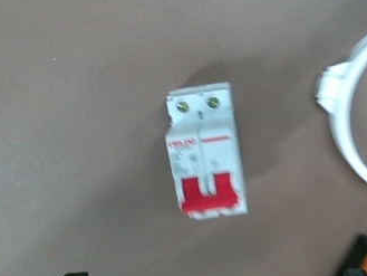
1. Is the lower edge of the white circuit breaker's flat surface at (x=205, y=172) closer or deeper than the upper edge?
Deeper
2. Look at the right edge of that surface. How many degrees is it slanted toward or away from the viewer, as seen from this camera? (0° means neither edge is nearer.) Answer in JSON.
{"direction": "toward", "degrees": 4}
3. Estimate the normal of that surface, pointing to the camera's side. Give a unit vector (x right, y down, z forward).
(-0.12, 0.15, -0.98)
